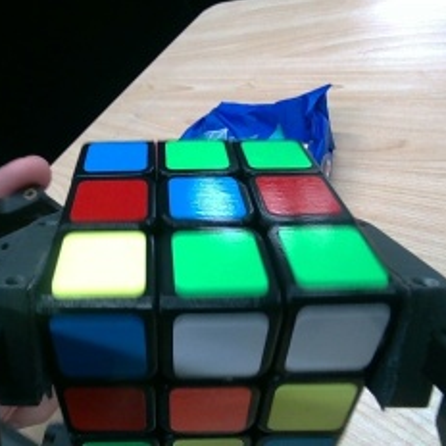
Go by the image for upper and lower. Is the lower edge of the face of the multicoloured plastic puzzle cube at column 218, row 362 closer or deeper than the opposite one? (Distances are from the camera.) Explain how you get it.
Normal (right, down, forward): [0.16, 0.56, -0.82]
Result: Deeper.

